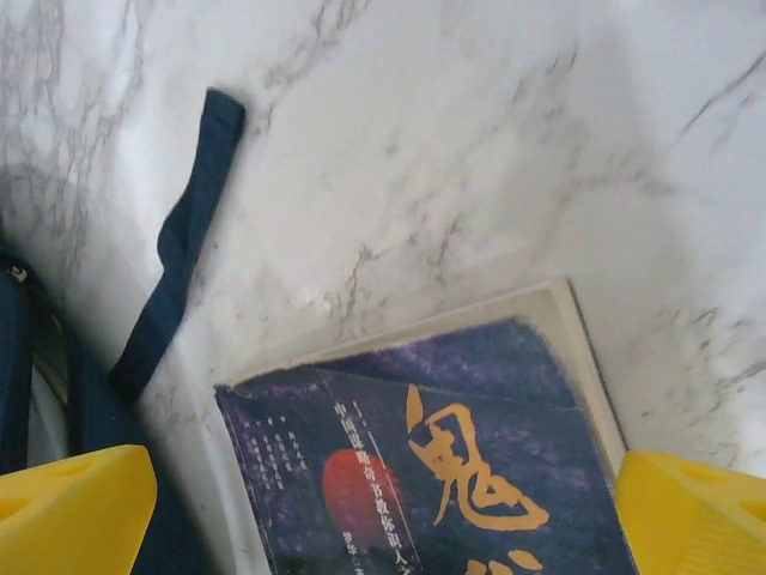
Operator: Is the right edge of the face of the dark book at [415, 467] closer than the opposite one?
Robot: Yes.
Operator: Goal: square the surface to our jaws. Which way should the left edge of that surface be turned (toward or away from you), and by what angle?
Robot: Turn it toward me by 33°.
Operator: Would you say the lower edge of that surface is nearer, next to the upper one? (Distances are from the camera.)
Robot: No.
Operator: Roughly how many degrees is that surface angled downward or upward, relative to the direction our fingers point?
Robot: Upward by 15°.
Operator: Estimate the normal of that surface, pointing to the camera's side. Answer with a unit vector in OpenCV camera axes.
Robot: (-0.55, 0.14, -0.82)
